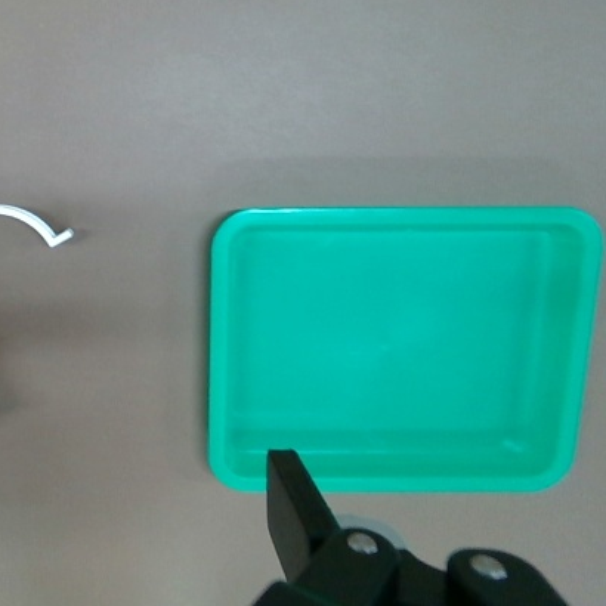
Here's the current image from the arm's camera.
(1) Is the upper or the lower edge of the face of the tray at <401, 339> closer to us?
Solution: upper
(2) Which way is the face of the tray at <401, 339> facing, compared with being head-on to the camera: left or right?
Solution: right
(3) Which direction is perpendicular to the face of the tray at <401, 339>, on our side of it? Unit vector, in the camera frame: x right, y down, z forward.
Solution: x=0.25, y=0.27, z=-0.93
